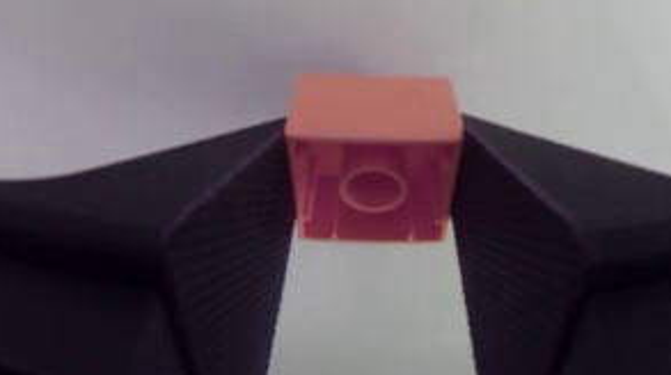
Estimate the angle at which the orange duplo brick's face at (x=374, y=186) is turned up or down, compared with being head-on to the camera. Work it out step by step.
Normal (right, down, forward): (-0.08, 0.69, -0.72)
Result: 44° down.

